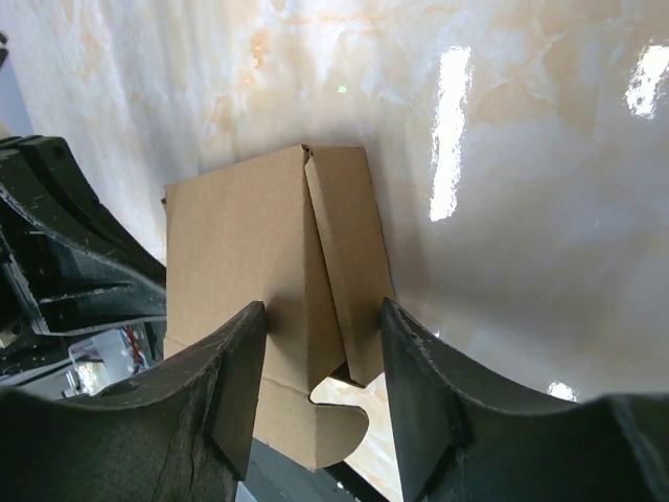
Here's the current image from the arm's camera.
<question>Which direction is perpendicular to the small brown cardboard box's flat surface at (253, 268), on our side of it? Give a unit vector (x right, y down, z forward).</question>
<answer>x=-0.73, y=0.01, z=-0.69</answer>
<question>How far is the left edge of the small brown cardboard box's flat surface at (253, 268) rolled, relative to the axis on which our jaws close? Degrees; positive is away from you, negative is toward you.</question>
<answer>47</answer>
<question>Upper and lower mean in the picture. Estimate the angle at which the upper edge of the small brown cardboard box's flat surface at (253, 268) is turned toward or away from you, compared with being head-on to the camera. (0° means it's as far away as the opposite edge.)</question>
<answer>Toward me by 4°</answer>
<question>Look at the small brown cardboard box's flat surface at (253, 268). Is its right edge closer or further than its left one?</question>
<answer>Closer</answer>
